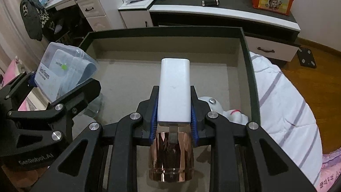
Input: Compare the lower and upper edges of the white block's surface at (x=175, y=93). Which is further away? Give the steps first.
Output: Normal (right, down, forward): (0.00, -0.29, -0.96)
Result: The upper edge
